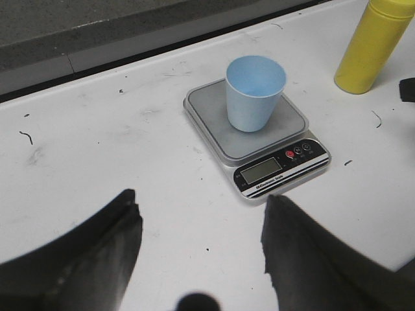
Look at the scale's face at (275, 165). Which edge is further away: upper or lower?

Upper

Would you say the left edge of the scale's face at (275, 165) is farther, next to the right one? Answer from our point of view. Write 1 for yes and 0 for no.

0

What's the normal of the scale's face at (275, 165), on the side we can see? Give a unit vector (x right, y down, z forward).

[0.09, -0.48, -0.87]

